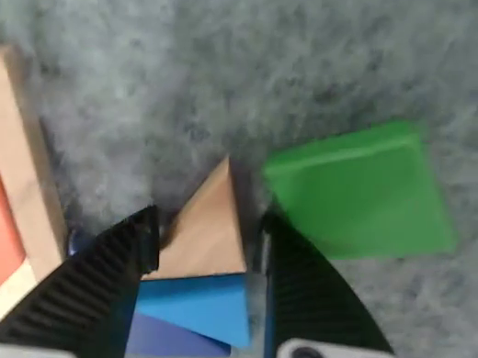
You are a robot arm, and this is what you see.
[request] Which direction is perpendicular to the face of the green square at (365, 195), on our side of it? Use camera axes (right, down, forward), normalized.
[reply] (-0.02, 0.61, -0.80)
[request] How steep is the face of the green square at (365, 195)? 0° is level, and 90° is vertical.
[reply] 5 deg
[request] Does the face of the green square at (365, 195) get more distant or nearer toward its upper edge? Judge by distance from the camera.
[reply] Nearer
